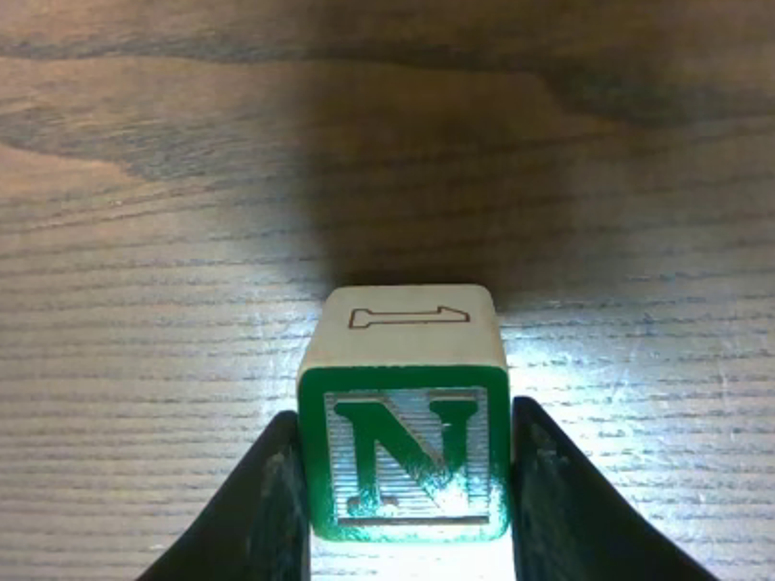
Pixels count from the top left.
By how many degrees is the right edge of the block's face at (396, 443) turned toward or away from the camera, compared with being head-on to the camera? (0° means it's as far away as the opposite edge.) toward the camera by 5°
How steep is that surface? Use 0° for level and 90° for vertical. 7°
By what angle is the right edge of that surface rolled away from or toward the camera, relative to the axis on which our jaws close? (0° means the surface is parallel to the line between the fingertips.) toward the camera by 4°
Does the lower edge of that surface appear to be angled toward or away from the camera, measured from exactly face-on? away from the camera
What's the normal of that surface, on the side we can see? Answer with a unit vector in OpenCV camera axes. (-0.09, 0.23, -0.97)
